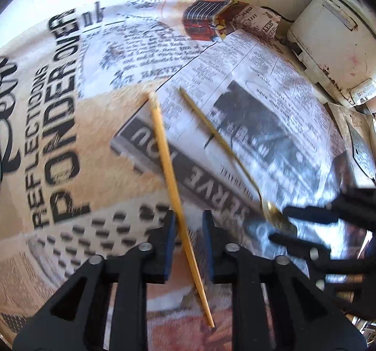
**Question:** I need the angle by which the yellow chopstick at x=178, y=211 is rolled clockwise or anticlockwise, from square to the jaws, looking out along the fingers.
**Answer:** anticlockwise by 16 deg

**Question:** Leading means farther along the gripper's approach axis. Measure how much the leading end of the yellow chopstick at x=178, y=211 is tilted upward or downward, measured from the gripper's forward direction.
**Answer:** upward by 67 deg

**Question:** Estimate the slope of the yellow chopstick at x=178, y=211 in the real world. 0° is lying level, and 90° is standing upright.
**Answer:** 1 deg

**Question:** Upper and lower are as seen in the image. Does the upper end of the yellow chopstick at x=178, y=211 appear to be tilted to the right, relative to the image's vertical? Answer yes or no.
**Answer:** no

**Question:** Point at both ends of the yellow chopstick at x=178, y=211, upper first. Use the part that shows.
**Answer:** x=151, y=91 and x=212, y=327

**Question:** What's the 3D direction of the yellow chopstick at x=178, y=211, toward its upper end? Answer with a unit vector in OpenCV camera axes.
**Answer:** (-0.24, -0.96, 0.12)

